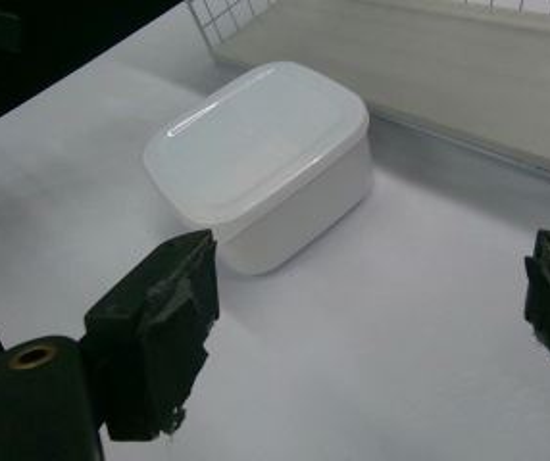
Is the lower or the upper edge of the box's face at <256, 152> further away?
upper
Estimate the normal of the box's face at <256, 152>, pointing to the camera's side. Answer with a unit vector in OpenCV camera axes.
(-0.34, -0.58, -0.74)
